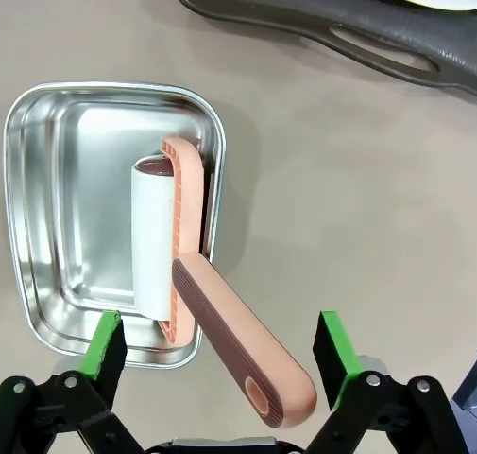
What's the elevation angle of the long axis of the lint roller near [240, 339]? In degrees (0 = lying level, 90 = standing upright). 67°
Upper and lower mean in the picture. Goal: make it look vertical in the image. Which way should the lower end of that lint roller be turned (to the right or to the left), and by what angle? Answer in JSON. {"turn": "left", "degrees": 35}
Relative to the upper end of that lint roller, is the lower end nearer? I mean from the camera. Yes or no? yes
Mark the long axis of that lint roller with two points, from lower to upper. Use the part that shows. [301, 422] and [182, 253]
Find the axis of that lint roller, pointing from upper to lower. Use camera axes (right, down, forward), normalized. [0.44, 0.40, -0.80]
